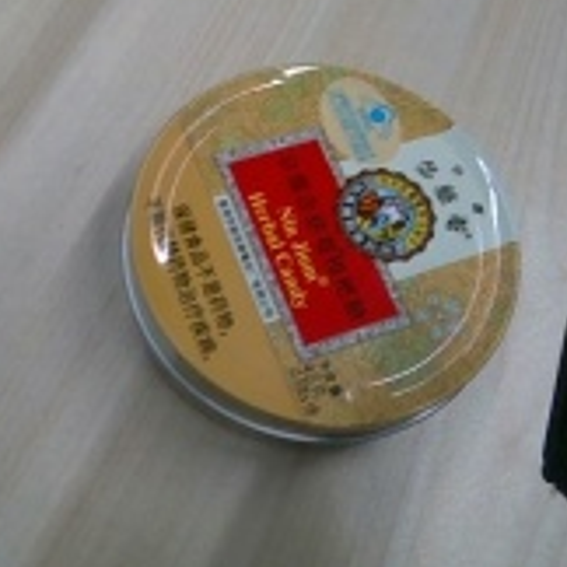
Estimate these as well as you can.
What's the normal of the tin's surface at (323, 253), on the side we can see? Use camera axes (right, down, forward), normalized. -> [0.20, -0.37, -0.91]
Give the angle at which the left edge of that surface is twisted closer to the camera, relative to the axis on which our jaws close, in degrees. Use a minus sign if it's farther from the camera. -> 5
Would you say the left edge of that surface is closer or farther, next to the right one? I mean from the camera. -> closer
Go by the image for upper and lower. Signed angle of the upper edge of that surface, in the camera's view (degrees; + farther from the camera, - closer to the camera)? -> 24
